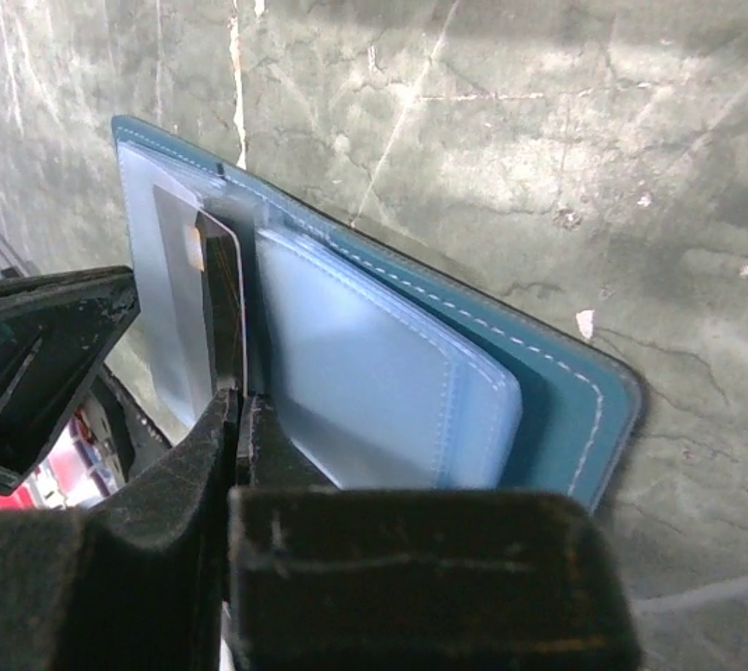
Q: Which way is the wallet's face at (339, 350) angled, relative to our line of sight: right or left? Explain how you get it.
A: Normal (right, down, forward): (-0.71, 0.35, -0.61)
Result: left
